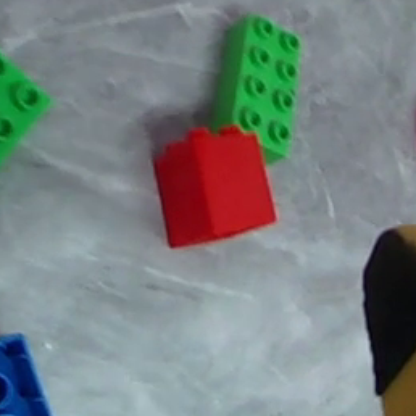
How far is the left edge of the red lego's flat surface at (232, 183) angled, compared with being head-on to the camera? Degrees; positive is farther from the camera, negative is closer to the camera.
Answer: -37
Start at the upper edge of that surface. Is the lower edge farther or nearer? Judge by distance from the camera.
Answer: nearer
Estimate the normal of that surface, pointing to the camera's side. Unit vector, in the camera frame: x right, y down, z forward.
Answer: (0.56, -0.20, -0.80)
